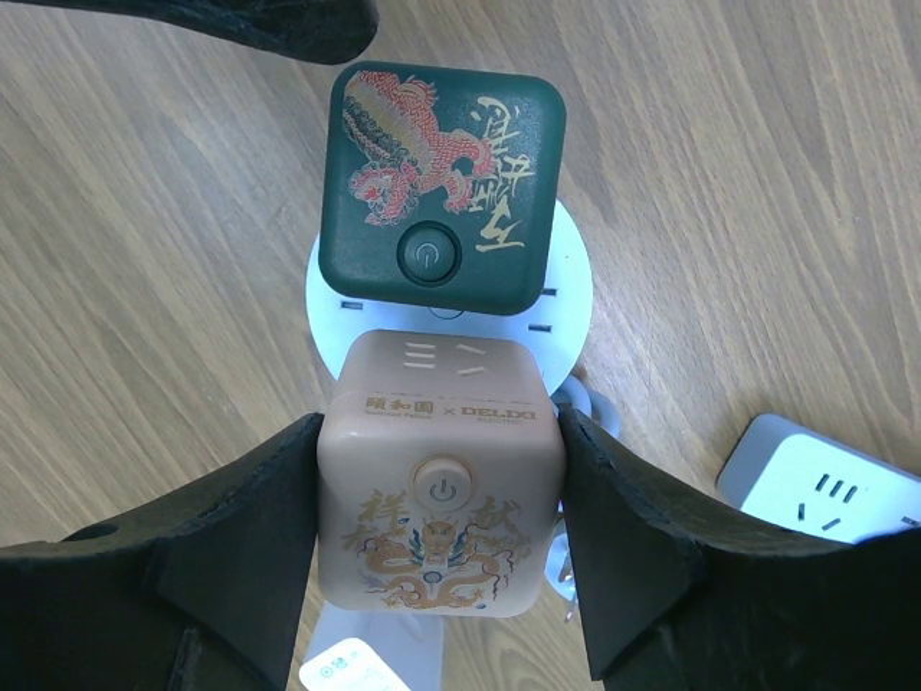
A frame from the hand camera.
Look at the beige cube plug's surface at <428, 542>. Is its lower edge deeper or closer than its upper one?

deeper

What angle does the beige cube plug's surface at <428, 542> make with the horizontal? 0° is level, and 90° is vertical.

4 deg

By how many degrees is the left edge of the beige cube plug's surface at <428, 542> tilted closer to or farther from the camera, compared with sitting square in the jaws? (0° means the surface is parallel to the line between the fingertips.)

closer to the camera by 2 deg

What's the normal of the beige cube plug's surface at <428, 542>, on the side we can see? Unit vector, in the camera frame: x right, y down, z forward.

x=0.03, y=0.32, z=-0.95

